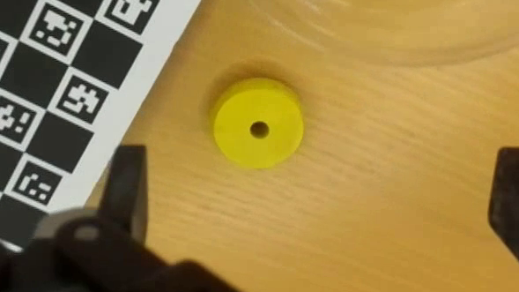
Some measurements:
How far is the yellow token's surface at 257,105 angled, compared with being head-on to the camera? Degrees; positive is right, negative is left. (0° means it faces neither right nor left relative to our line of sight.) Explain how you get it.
Normal (right, down, forward): x=0.11, y=0.45, z=-0.88
Result: 7
